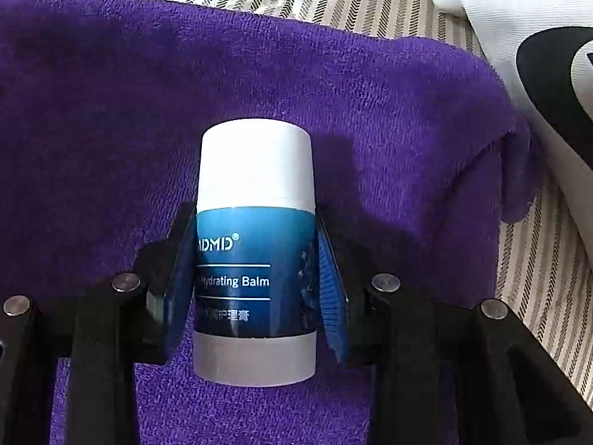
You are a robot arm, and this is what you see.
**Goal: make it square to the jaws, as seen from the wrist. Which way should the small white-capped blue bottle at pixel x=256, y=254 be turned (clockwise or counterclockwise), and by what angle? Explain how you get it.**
Ends: upper x=261, y=119; lower x=249, y=386
Axis, lower to upper (right, down, forward): x=0.01, y=-0.99, z=0.16
Fingers: x=-0.10, y=-0.51, z=0.85
Result: turn it 3° counterclockwise

